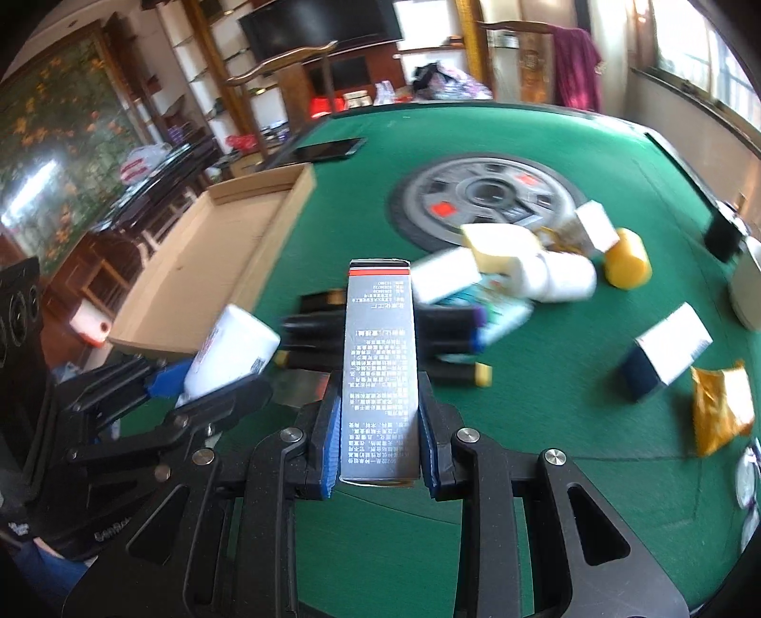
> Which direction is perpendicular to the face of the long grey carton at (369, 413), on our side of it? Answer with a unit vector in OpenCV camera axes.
[-0.04, -0.47, -0.88]
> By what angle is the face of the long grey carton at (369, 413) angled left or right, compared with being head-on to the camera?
4 degrees left
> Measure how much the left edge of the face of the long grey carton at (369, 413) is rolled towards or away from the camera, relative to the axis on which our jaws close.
3 degrees away
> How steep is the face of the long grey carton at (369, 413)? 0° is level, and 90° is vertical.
13 degrees
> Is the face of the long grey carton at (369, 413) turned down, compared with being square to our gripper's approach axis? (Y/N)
N
